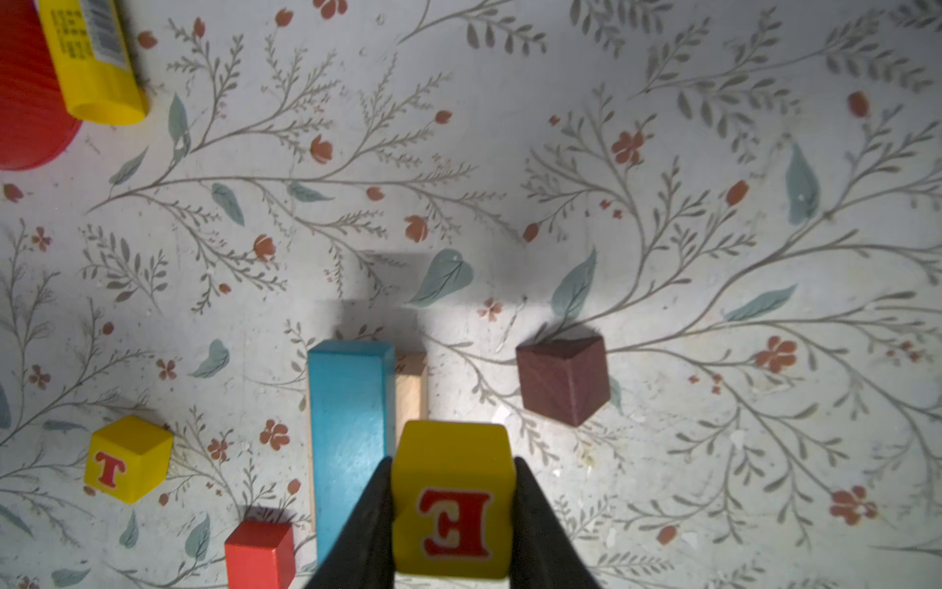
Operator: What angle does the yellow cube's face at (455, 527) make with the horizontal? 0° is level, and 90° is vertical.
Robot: 4 degrees
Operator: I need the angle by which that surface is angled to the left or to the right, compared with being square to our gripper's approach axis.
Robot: left by 4 degrees
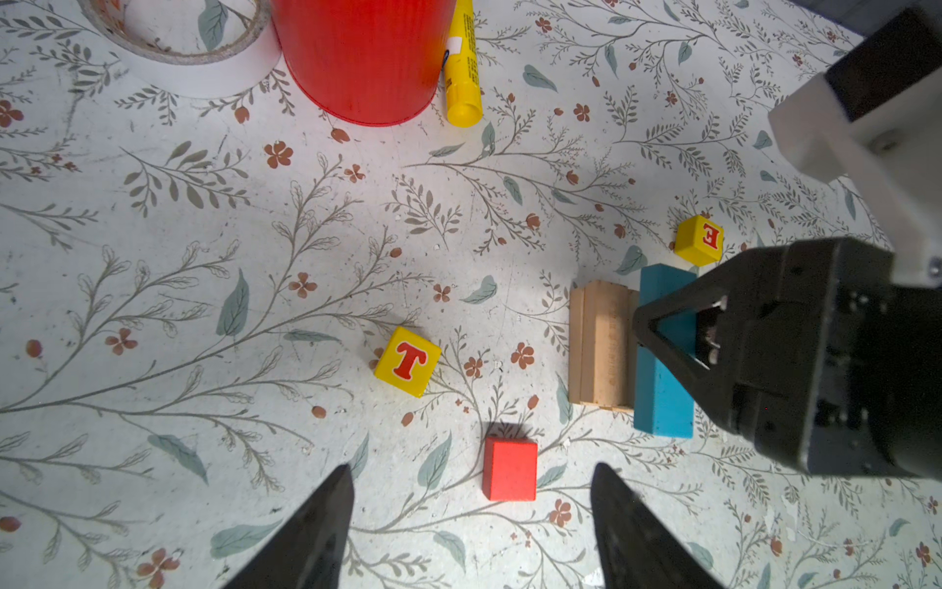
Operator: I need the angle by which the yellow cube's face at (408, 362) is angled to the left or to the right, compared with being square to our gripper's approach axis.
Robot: right by 19 degrees
